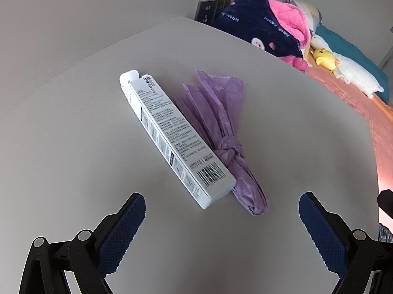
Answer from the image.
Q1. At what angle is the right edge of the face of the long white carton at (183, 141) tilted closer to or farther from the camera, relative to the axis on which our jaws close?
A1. farther by 16°

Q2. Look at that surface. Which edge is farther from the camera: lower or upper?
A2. upper

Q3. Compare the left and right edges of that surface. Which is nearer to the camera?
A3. left

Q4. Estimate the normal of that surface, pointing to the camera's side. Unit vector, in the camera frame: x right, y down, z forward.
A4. [0.18, -0.55, -0.82]

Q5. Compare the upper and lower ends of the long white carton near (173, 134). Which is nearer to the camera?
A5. lower

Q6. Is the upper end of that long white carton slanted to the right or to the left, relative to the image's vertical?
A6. left

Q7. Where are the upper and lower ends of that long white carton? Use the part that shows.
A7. (130, 68) and (220, 199)

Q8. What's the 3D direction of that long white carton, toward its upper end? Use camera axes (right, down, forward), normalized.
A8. [-0.55, -0.75, 0.37]

